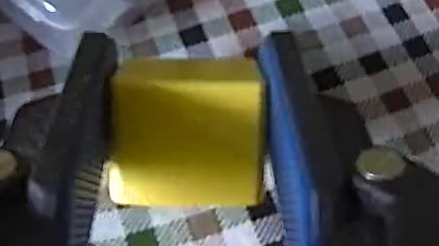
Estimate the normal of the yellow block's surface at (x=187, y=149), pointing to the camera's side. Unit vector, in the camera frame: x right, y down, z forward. x=-0.04, y=0.42, z=-0.91
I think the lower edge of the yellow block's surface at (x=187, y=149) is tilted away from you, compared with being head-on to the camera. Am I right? yes
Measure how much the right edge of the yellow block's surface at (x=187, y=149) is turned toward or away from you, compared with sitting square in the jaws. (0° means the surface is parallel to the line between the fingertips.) 6 degrees toward me
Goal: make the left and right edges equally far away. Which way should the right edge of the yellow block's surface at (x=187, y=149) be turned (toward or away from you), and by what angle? turn it 6 degrees away from me
